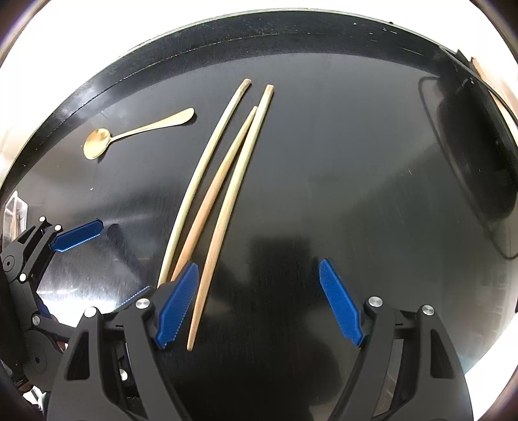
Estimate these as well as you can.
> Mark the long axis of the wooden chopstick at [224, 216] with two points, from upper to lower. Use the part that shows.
[271, 85] and [188, 350]
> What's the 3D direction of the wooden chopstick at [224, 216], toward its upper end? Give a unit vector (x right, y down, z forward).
(0.27, -0.94, 0.20)
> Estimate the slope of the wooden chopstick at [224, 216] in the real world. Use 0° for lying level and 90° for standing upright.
0 degrees
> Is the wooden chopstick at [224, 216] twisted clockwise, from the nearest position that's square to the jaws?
yes
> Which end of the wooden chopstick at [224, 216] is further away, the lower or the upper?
the upper end
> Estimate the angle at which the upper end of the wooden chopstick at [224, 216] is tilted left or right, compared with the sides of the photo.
right by 17 degrees
